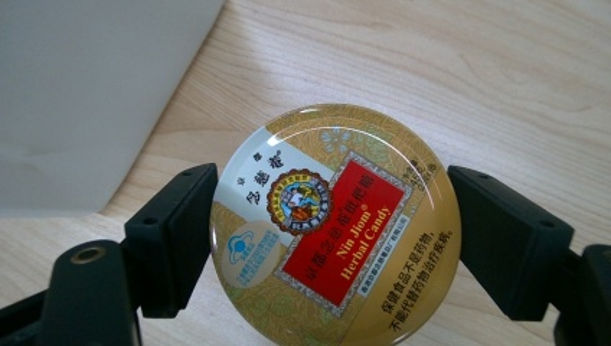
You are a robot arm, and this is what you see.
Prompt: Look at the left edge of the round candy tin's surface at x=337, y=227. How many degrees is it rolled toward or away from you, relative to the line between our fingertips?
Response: Away by 2 deg.

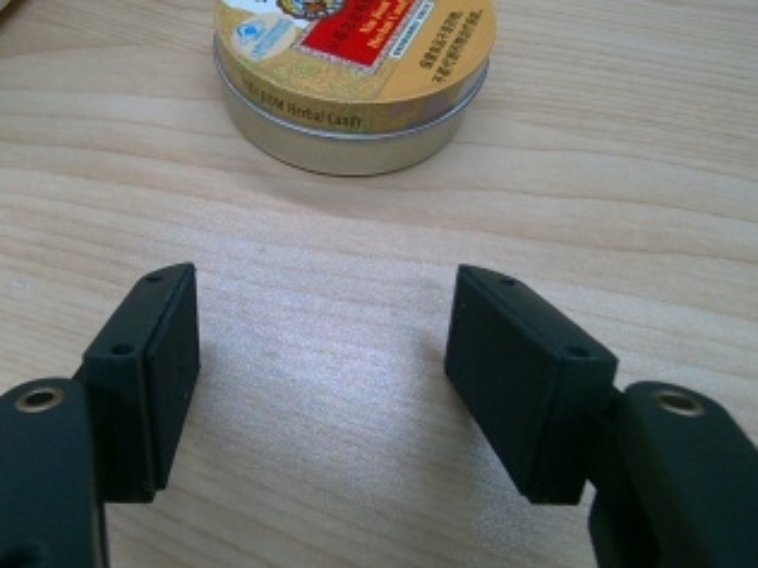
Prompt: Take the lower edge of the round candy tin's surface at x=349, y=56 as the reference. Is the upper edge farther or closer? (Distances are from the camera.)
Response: Farther.

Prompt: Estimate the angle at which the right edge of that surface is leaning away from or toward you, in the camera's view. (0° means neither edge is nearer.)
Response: Away by 8 deg.

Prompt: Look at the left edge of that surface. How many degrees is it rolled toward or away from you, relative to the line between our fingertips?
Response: Away by 1 deg.

